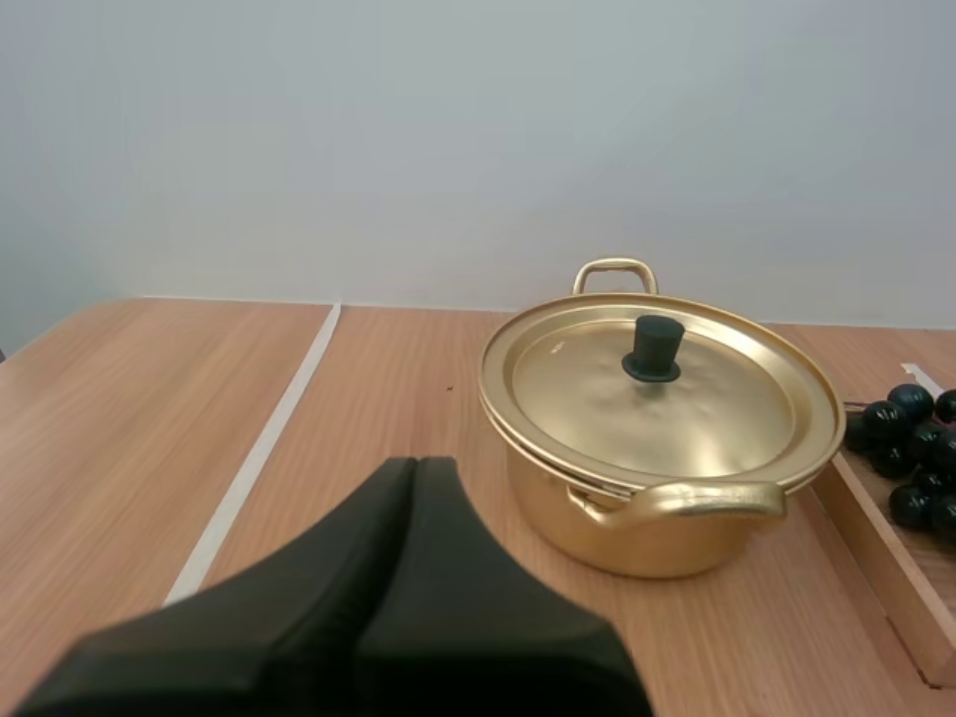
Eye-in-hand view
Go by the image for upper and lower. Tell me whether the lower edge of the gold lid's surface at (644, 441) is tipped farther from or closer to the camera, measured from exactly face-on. closer to the camera
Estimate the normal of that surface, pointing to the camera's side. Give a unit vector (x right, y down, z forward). (0.01, -0.85, -0.52)
